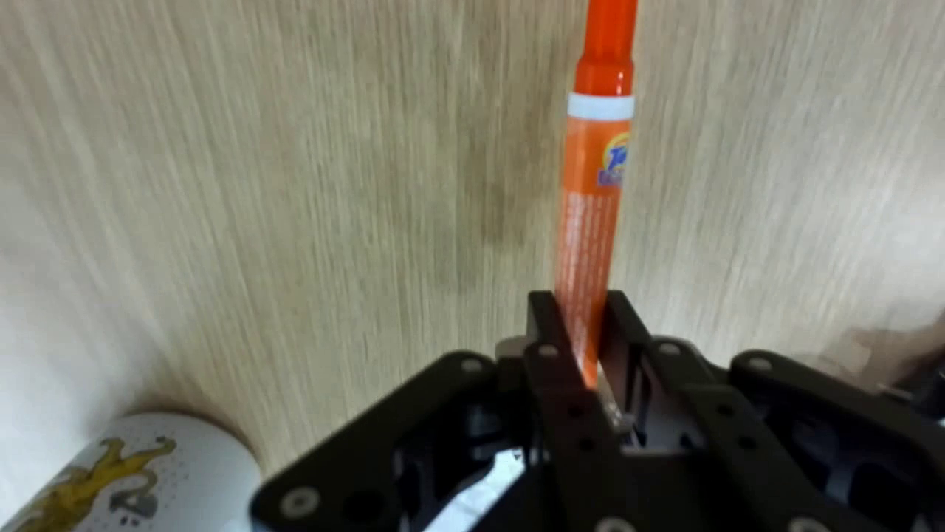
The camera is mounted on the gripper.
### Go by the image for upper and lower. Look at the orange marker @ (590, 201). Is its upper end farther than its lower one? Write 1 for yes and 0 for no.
0

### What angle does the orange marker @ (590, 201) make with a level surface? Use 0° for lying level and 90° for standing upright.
7°

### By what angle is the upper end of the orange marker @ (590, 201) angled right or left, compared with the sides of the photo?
5° right

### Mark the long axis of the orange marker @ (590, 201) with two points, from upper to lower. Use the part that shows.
(609, 0) and (573, 384)

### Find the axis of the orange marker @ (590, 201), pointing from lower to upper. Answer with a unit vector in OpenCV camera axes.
[0.00, -0.91, -0.41]

